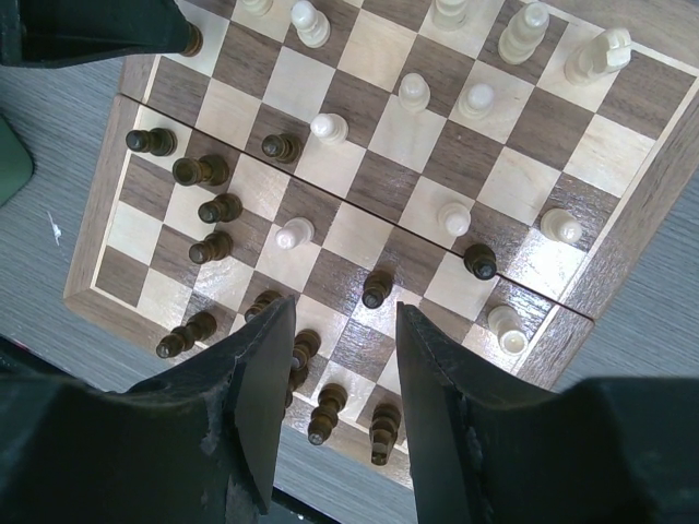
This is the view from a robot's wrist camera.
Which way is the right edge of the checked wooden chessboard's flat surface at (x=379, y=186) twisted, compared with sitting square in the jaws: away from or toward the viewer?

toward the viewer

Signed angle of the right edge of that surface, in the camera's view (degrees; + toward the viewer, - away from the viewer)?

6

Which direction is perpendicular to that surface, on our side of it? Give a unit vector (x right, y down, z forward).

[-0.18, 0.22, -0.96]

